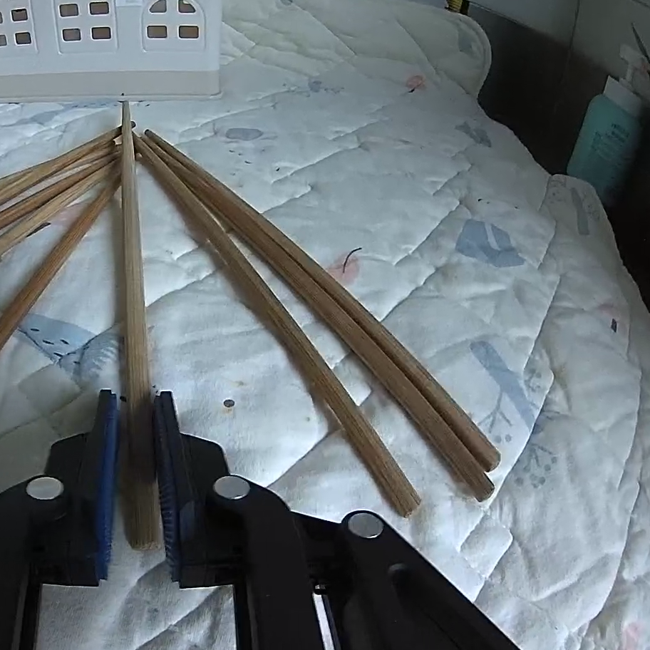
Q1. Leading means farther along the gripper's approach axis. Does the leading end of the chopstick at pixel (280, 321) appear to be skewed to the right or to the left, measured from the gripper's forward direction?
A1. Left

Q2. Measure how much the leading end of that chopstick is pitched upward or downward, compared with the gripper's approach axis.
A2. Up by 31 degrees

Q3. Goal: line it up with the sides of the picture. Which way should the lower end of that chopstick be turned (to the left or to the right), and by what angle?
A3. Turn it left by 36 degrees

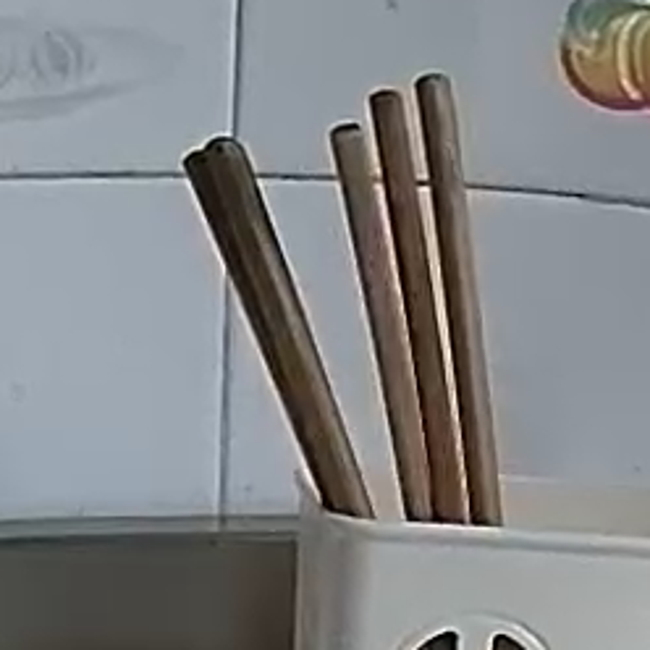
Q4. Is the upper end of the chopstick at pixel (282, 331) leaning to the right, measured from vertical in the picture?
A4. Nope

